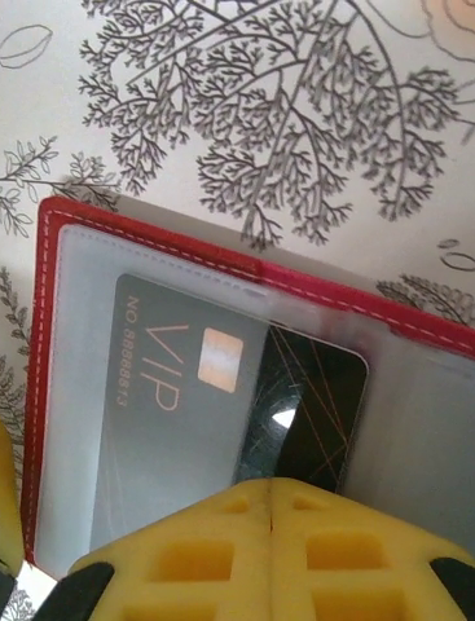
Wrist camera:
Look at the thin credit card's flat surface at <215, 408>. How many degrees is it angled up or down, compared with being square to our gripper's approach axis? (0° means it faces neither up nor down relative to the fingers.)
15° up
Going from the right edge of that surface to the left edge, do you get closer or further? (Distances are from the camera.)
further
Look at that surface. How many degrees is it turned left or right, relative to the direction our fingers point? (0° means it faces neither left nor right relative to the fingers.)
30° left
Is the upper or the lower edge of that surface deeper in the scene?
the lower edge
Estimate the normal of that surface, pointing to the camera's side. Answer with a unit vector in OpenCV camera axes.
x=-0.53, y=0.16, z=-0.83
